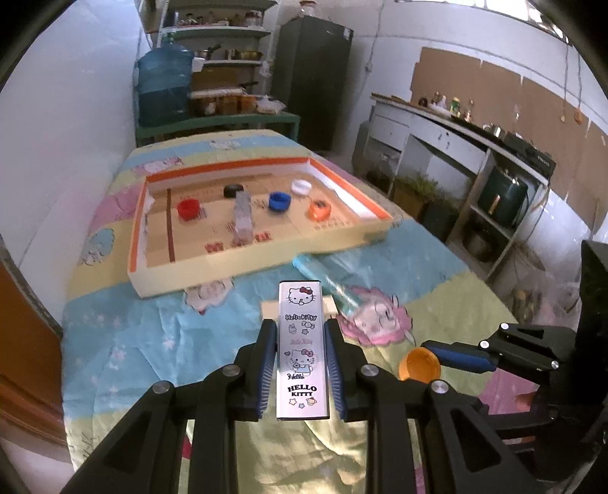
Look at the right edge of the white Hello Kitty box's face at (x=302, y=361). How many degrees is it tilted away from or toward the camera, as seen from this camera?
3 degrees away

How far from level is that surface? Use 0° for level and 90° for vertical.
15 degrees

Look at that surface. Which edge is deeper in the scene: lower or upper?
Upper

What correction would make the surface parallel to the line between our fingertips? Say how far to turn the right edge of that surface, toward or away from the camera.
Turn it 2 degrees toward the camera

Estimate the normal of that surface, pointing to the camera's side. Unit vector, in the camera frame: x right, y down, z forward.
(0.06, -0.60, -0.80)

